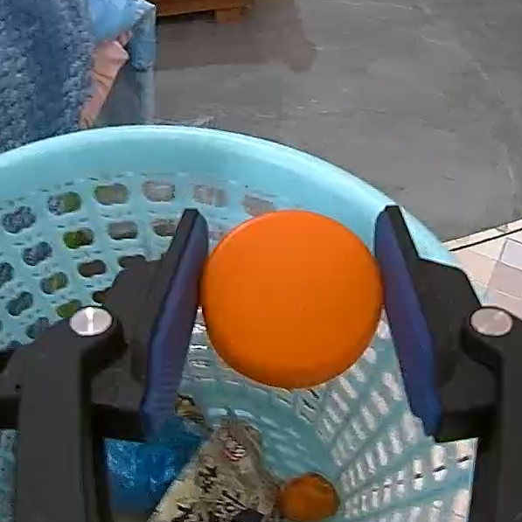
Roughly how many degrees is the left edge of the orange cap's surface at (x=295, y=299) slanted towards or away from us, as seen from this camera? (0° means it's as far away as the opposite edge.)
5 degrees towards.
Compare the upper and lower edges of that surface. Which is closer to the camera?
Lower.
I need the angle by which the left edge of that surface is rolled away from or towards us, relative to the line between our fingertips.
4 degrees towards.
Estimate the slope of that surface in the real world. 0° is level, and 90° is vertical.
18 degrees.
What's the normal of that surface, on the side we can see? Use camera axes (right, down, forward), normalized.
(0.03, -0.27, -0.96)
